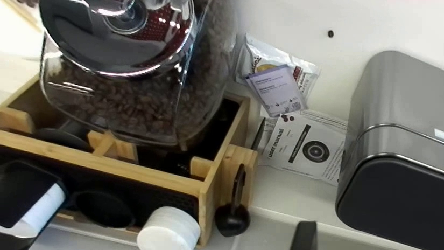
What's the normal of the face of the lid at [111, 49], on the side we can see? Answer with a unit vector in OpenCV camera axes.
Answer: x=-0.11, y=-0.23, z=-0.97
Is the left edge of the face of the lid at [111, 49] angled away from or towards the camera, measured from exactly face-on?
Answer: away
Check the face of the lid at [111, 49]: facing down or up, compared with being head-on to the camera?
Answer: up
